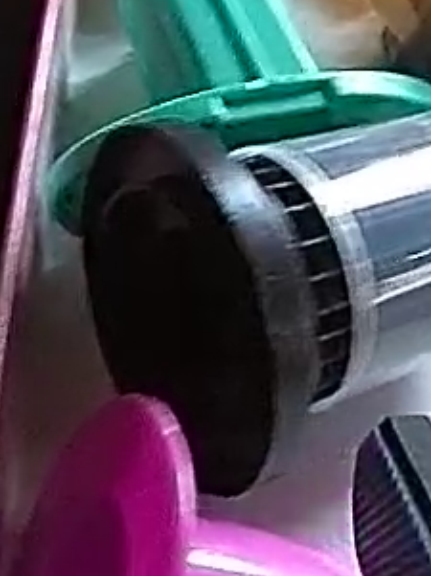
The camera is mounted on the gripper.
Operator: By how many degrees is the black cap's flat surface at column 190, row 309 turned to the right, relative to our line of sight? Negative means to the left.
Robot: -58
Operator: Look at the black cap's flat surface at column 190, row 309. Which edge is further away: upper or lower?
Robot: lower
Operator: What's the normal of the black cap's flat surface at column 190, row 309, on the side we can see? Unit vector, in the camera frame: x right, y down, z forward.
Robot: [-0.82, 0.17, -0.54]
